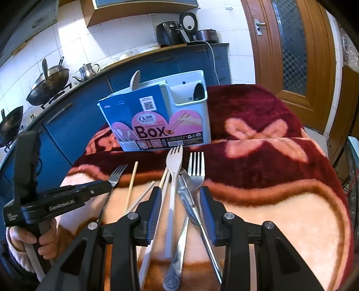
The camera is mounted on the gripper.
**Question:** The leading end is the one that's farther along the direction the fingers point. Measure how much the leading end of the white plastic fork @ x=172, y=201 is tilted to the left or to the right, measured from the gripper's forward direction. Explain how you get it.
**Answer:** Ends: upper x=176, y=145; lower x=168, y=257
Axis, lower to upper (right, down, forward): x=0.04, y=-0.66, z=0.75
Fingers: x=0.00, y=-0.19, z=0.98
Result: 2° right

